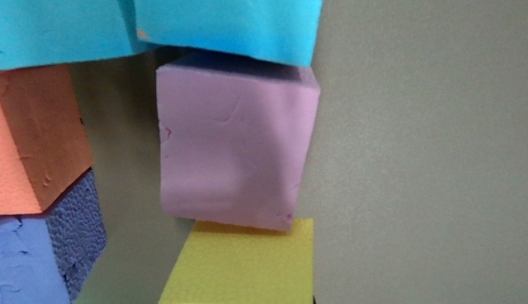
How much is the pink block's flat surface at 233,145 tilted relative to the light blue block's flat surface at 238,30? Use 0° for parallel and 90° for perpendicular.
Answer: 2°.
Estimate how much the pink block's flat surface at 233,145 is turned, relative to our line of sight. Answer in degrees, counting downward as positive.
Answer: 21
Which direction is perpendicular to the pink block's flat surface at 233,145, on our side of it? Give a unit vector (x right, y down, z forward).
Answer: x=-0.04, y=0.38, z=-0.92
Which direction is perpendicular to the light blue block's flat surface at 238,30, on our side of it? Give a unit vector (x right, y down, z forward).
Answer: x=-0.06, y=0.37, z=-0.93
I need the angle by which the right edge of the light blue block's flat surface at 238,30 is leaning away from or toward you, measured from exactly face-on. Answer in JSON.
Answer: {"direction": "toward", "degrees": 8}
